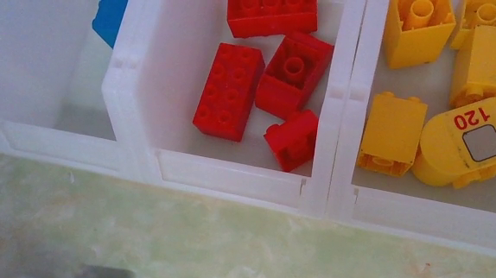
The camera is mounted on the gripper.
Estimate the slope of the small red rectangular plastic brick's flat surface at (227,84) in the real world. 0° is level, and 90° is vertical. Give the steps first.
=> Normal (right, down, forward): [-0.16, -0.33, -0.93]
Up: [-0.24, -0.34, -0.91]
Result: 5 deg
